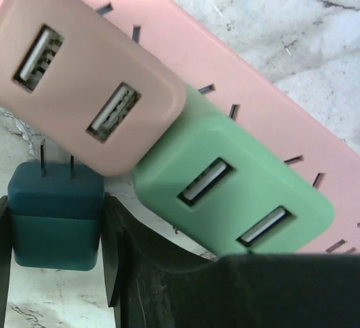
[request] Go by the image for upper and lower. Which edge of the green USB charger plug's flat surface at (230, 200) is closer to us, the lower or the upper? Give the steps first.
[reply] Normal (right, down, forward): [0.19, 0.37, -0.91]
Result: Upper.
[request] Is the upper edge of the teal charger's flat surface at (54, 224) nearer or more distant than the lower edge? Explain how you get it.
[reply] Normal (right, down, forward): [0.26, 0.42, -0.87]
Result: Nearer.
